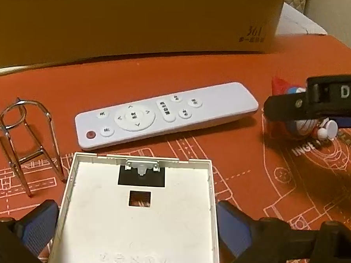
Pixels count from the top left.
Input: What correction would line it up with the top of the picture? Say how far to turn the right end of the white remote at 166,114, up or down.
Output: turn it down by 12°
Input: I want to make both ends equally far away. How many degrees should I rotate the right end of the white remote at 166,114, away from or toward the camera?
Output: turn it toward the camera by 17°
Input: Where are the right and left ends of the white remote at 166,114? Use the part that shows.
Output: 256,95 and 76,134
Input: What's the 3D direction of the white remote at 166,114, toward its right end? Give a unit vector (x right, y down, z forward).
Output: [0.94, -0.22, 0.28]
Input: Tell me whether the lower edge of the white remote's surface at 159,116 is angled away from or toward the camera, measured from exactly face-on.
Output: toward
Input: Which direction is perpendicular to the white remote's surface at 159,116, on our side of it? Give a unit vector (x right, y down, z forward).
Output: [0.07, -0.65, -0.76]
